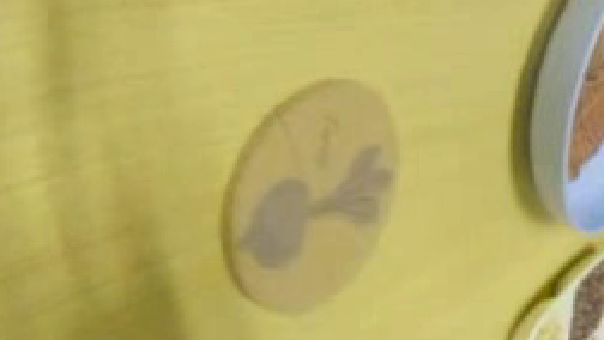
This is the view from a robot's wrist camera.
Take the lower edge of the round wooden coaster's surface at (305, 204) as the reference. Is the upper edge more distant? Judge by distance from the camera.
No.
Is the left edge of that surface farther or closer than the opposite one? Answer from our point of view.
Closer.
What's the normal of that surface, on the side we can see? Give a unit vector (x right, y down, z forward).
(0.72, 0.30, -0.62)
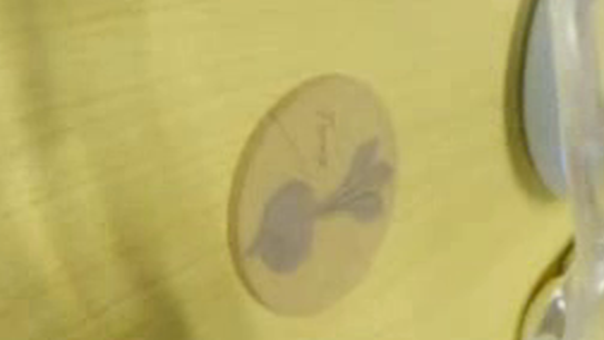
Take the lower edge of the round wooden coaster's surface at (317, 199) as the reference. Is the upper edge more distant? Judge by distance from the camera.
No.
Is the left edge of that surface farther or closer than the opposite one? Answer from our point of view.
Closer.
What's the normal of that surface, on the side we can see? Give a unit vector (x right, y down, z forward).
(0.77, 0.22, -0.60)
